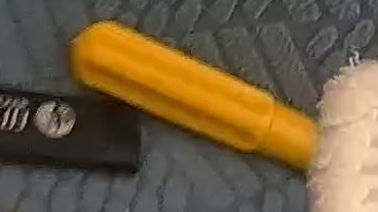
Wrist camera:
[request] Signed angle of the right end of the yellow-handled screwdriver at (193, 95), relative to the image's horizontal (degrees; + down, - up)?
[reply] 24
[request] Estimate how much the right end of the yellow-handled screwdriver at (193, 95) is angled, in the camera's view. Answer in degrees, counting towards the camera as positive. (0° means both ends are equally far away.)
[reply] -16
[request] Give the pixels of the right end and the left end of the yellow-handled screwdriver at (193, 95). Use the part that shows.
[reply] (317, 149) and (71, 42)
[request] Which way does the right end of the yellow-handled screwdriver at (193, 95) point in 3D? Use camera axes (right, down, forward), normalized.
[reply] (0.89, 0.38, 0.27)
